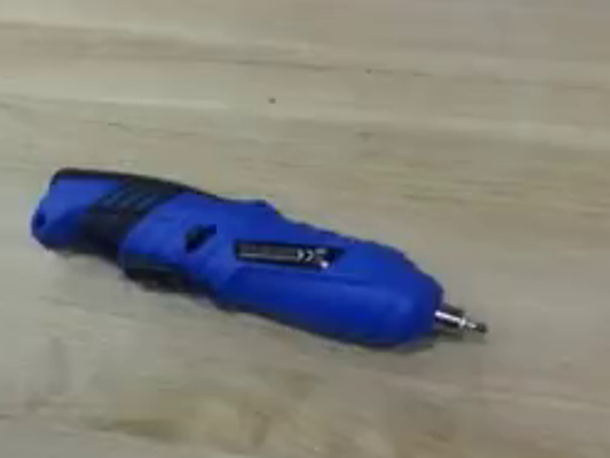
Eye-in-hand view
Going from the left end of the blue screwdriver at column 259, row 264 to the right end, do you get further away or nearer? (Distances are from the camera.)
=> nearer
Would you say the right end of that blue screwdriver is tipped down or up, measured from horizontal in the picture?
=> down
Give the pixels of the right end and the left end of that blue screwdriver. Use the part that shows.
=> column 484, row 334 and column 39, row 195
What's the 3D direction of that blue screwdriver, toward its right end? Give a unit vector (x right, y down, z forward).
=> (0.93, 0.29, -0.22)
